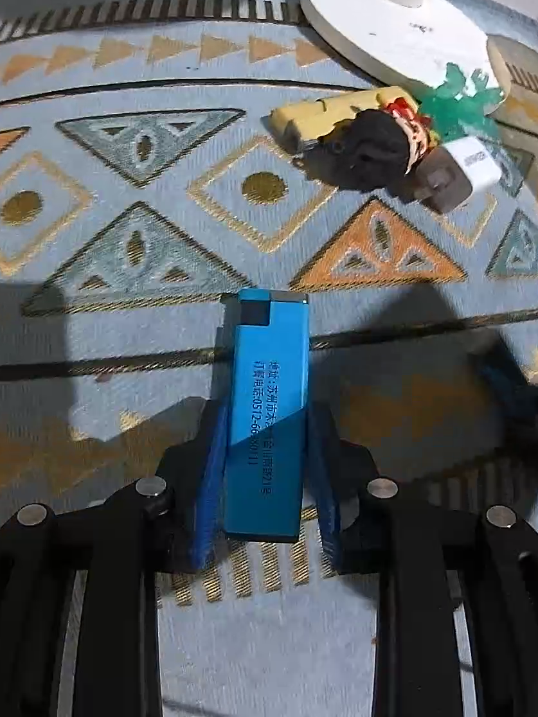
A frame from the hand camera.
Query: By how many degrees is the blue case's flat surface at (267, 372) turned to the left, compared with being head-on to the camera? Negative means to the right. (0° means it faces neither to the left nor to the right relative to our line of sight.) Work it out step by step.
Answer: Normal (right, down, forward): [0.01, -0.27, -0.96]
Result: -1
